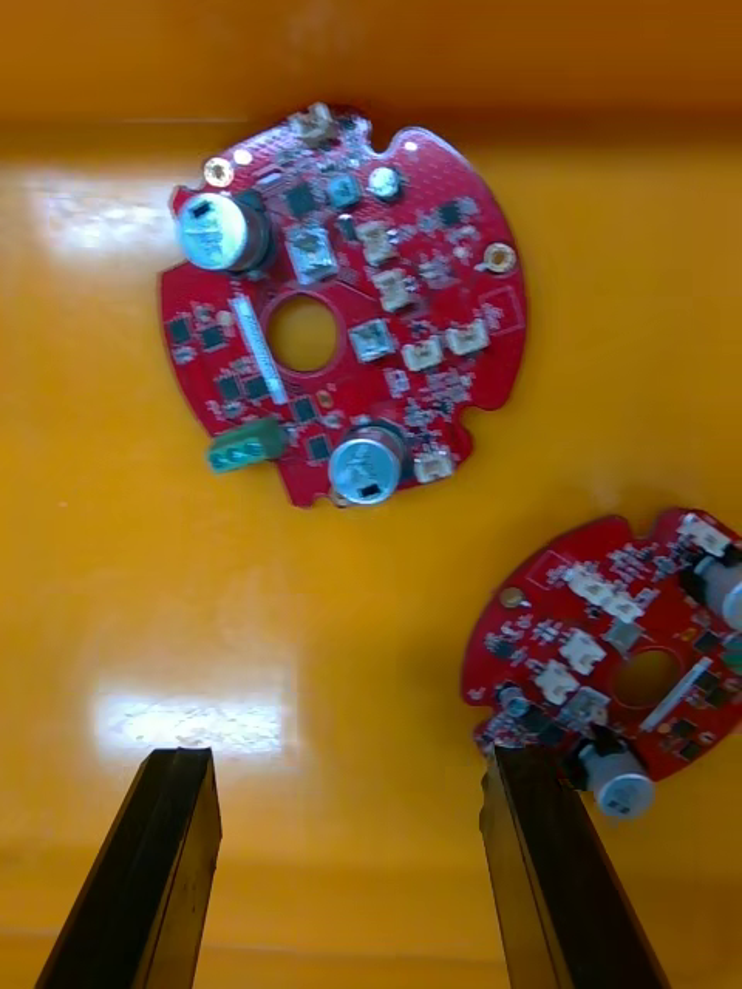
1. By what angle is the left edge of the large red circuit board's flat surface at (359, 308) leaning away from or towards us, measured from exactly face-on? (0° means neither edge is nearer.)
Away from us by 12 degrees
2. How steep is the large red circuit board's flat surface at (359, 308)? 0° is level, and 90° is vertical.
9 degrees
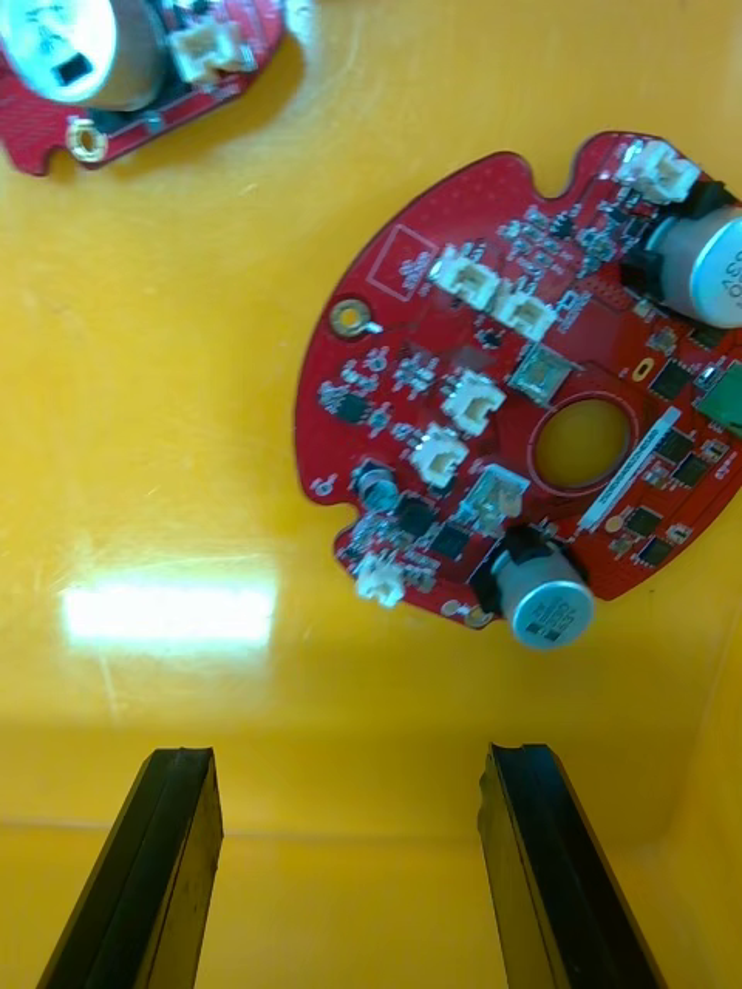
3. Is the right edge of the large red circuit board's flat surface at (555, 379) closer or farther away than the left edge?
Farther away
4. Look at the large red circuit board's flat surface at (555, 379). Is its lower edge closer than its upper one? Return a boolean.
False
